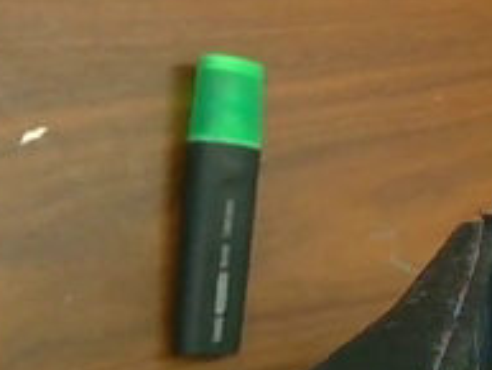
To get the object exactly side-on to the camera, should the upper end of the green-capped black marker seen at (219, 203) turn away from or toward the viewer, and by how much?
Turn it toward the viewer by 6 degrees.
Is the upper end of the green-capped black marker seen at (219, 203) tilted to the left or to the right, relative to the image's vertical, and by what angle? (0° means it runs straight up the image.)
To the right by 5 degrees.
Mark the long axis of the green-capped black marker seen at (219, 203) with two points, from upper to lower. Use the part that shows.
(232, 55) and (206, 356)
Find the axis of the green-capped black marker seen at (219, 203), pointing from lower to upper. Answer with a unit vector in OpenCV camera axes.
x=0.06, y=-0.99, z=0.12
